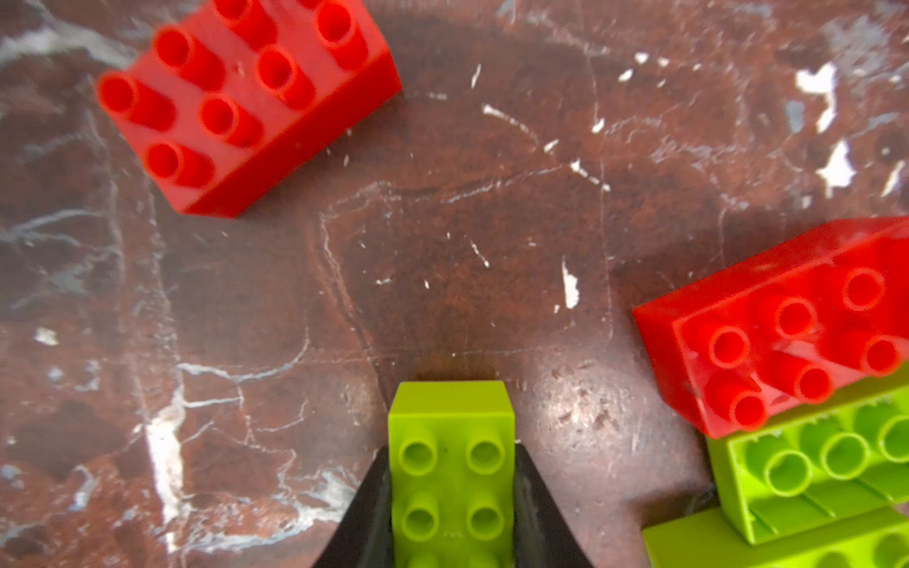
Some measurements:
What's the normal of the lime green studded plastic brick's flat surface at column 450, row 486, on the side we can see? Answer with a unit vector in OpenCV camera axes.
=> x=0.00, y=0.06, z=-1.00
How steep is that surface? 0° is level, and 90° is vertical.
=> 4 degrees.
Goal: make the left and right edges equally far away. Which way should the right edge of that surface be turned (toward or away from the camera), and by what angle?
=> Turn it away from the camera by 1 degree.
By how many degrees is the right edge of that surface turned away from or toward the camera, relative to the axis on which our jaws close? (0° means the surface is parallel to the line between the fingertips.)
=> Toward by 1 degree.
